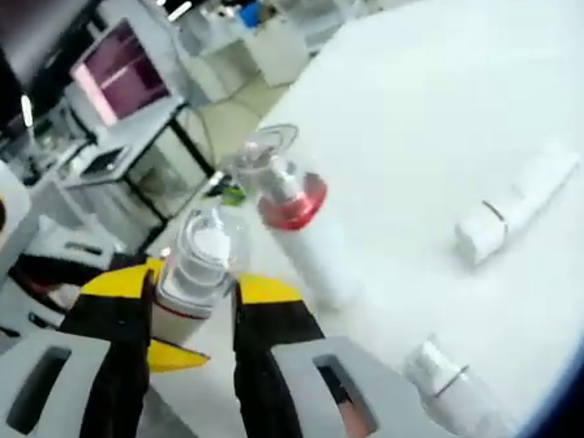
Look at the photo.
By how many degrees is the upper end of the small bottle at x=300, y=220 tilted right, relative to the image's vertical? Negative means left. -30
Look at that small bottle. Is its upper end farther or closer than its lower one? closer
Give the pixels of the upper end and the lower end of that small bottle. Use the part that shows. x=248, y=136 and x=346, y=304
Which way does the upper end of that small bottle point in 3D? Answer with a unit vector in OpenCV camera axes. x=-0.44, y=-0.71, z=-0.54
